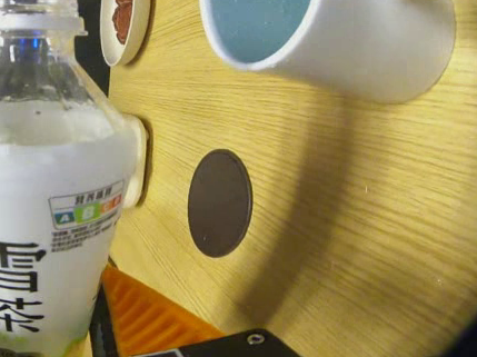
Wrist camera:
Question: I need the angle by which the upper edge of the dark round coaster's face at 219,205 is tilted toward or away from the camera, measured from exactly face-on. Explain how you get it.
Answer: Normal (right, down, forward): x=-0.78, y=-0.07, z=-0.62
Result: away from the camera by 5 deg

